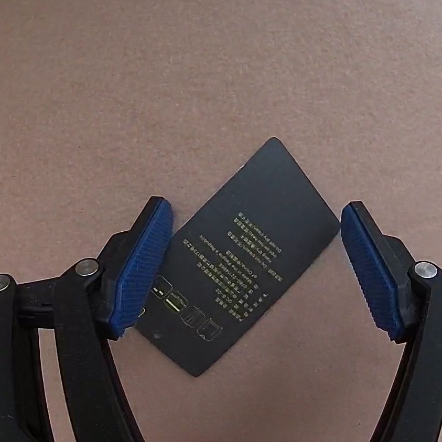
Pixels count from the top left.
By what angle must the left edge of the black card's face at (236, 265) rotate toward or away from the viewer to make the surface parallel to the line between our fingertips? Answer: turn it away from the viewer by 9 degrees
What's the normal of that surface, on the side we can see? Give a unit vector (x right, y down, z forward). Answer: (0.06, 0.05, -1.00)
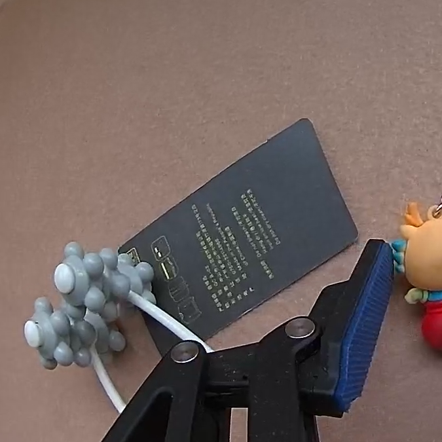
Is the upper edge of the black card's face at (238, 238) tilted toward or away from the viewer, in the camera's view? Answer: away
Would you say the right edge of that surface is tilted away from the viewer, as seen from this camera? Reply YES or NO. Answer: NO
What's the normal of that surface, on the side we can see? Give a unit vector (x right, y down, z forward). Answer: (-0.40, -0.21, -0.89)
